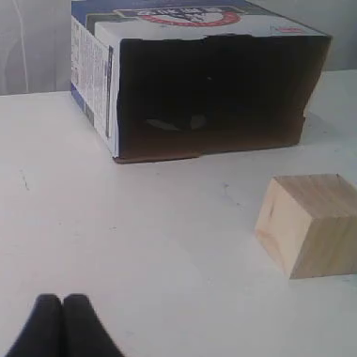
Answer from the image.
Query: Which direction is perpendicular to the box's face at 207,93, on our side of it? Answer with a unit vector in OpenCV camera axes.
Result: x=0.40, y=0.53, z=-0.74
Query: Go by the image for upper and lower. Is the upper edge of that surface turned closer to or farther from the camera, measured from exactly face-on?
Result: closer to the camera
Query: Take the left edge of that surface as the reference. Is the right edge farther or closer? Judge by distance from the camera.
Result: farther
